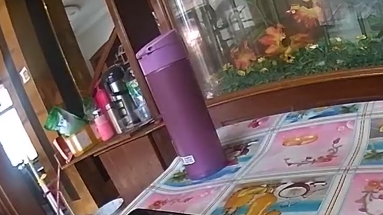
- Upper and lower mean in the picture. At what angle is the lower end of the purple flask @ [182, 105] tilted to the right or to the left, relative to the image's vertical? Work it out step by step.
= Ends: lower [209, 175]; upper [156, 36]
Result: to the right by 21°
